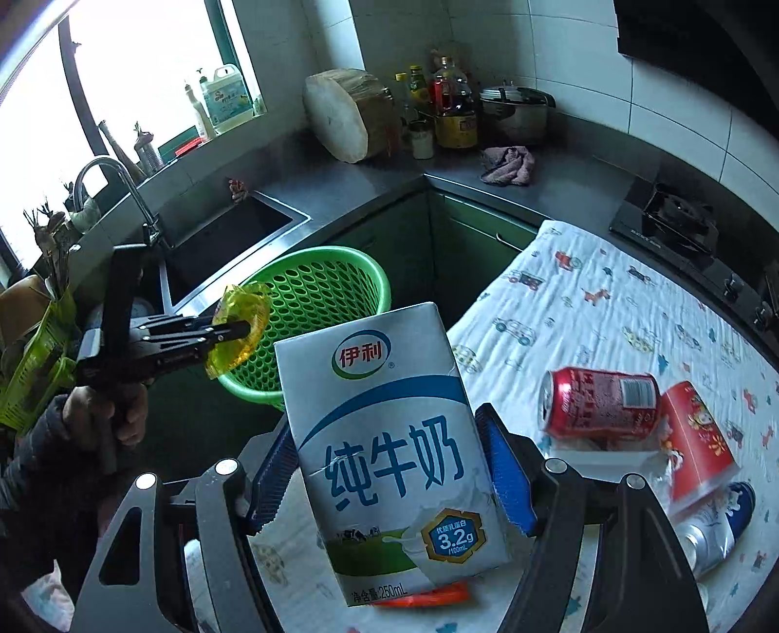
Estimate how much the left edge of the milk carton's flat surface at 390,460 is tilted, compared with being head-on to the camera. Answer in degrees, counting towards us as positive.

0

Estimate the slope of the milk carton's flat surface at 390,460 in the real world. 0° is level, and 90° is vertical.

21°

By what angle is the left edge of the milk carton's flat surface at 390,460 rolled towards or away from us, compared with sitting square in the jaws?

away by 1°

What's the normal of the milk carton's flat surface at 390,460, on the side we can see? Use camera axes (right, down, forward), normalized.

x=-0.01, y=-0.40, z=-0.92

